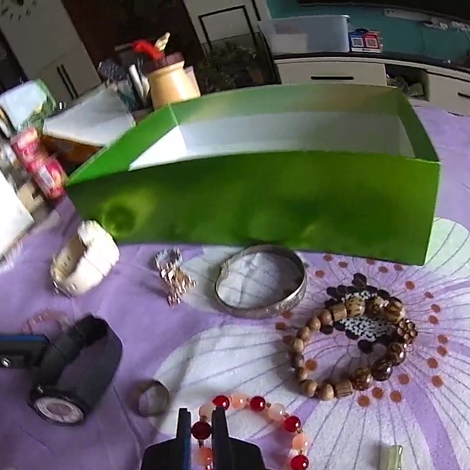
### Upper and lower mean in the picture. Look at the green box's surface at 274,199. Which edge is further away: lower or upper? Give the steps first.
Normal (right, down, forward): (-0.32, 0.64, -0.70)
Result: the lower edge

